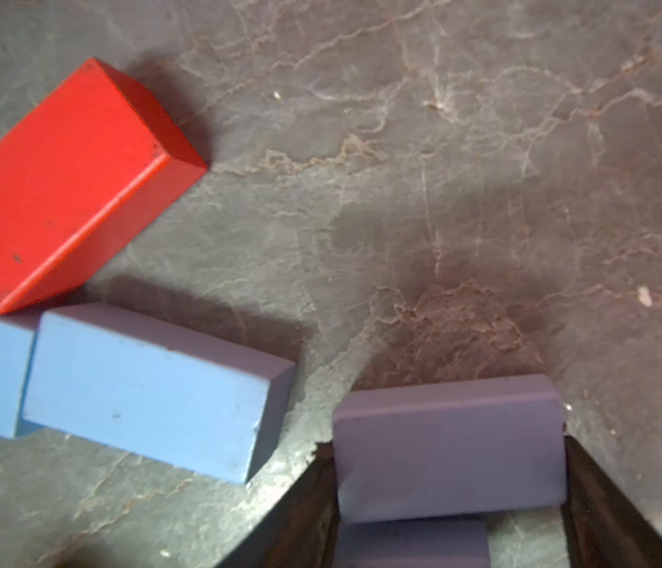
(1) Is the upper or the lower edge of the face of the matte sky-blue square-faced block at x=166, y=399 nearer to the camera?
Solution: the upper edge
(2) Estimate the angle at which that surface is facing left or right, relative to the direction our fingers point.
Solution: 0 degrees
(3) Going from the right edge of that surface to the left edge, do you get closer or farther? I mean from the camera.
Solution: farther
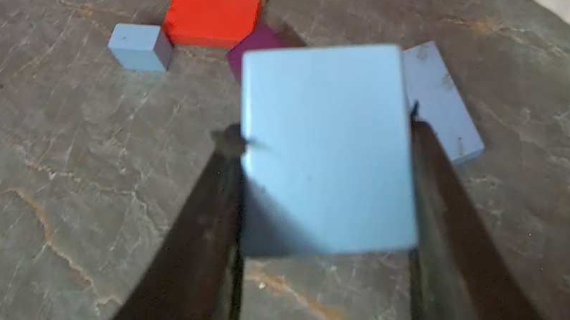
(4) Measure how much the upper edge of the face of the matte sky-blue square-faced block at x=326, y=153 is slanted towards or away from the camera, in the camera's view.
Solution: towards the camera by 5 degrees
